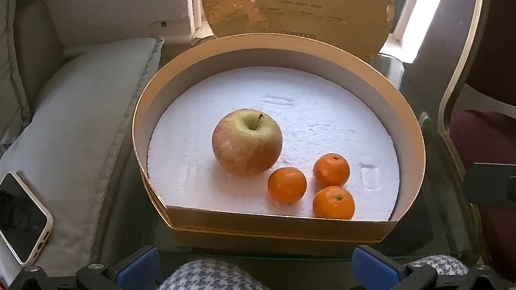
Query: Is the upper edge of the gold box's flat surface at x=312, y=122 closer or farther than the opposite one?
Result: Farther.
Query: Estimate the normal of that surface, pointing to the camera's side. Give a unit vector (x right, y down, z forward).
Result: (0.05, -0.64, -0.77)
